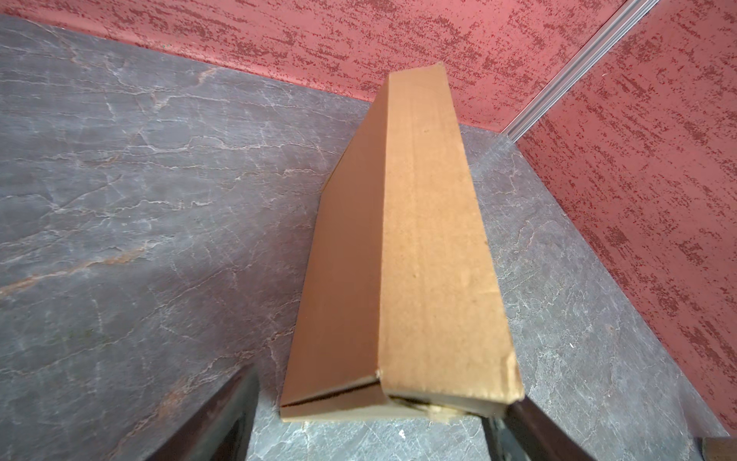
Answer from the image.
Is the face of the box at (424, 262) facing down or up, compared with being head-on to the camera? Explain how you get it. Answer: Normal (right, down, forward): [-0.12, -0.61, -0.78]
Result: Up.
